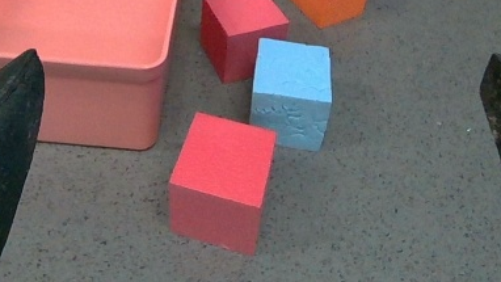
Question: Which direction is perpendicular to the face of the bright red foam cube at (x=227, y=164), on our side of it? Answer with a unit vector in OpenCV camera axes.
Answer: (0.09, -0.61, -0.78)

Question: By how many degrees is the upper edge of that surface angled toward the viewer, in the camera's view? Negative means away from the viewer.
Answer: -36

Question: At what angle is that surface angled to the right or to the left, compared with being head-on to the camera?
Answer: right by 5°

